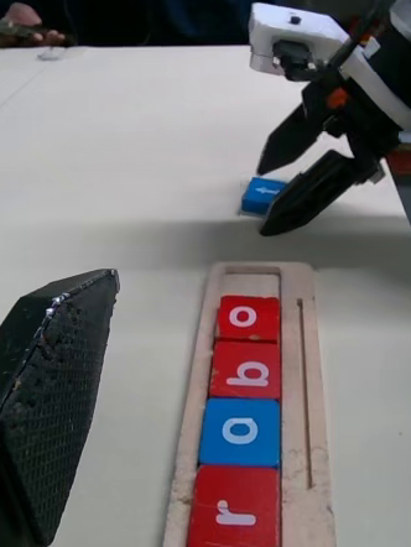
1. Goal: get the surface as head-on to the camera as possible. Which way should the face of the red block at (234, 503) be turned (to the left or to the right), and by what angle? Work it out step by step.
Normal (right, down, forward): (-0.05, -0.76, -0.64)
Result: Turn it 1 degree to the right
